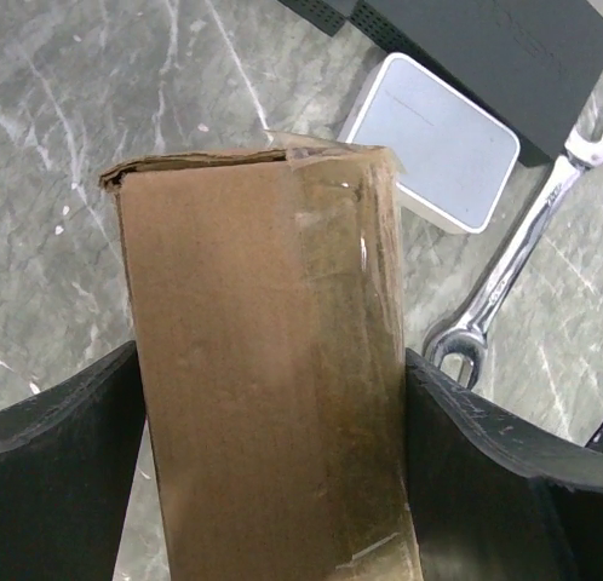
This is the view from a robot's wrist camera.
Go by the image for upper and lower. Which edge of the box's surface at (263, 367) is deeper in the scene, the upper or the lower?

The lower edge

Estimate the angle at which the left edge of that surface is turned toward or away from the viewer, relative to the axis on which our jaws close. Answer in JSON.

{"direction": "toward", "degrees": 10}

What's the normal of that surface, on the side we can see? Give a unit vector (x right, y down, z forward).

x=0.18, y=0.07, z=-0.98

